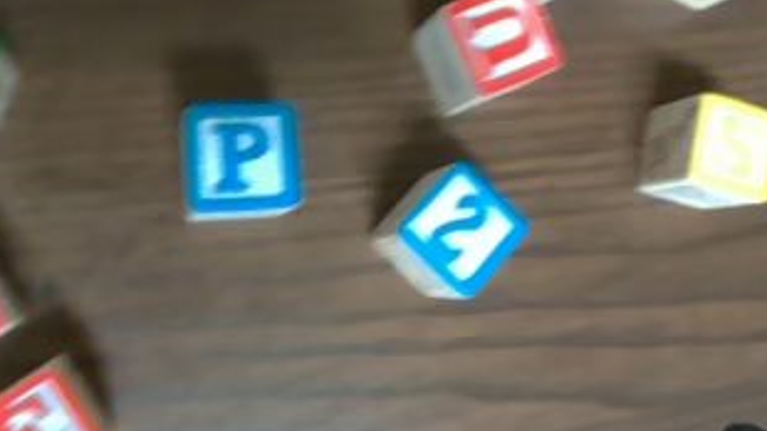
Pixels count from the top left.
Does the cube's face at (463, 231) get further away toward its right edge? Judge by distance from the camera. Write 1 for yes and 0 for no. 1
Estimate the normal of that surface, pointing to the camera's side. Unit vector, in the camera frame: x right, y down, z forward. [0.29, -0.05, -0.96]
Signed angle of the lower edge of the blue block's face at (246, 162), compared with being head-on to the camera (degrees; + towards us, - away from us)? 8
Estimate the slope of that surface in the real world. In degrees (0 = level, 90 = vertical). 0 deg
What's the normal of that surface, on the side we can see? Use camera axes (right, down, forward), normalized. [0.29, -0.07, -0.96]
